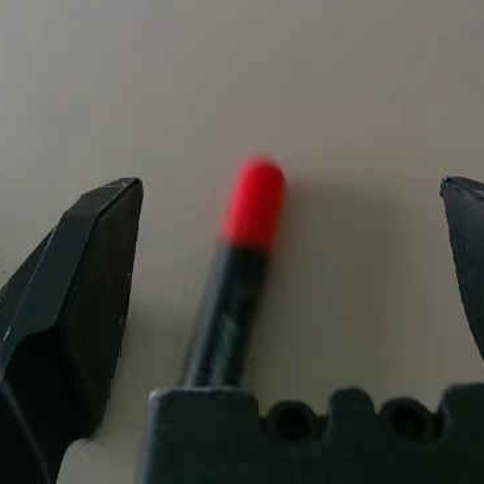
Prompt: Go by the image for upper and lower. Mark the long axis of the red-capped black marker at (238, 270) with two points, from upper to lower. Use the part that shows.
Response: (267, 158) and (207, 390)

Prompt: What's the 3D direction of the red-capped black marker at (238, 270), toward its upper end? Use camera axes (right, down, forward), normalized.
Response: (0.25, -0.95, 0.17)

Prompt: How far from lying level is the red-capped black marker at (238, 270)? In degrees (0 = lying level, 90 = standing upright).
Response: 5°

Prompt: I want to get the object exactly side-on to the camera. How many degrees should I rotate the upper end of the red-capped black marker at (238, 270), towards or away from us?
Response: turn it towards us by 7°

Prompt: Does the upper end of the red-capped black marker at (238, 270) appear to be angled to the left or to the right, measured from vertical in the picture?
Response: right

